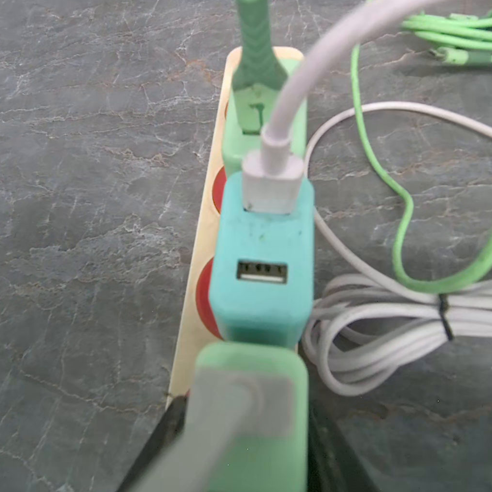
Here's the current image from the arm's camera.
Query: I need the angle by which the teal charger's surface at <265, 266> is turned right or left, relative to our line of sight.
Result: Left by 2 degrees.
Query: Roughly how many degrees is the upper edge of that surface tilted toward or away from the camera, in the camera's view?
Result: Away by 15 degrees.
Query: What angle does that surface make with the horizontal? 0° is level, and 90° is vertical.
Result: 8 degrees.
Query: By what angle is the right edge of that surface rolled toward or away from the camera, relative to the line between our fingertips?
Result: Toward by 4 degrees.
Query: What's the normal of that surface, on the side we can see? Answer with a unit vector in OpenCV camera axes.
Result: (-0.08, -0.31, -0.95)
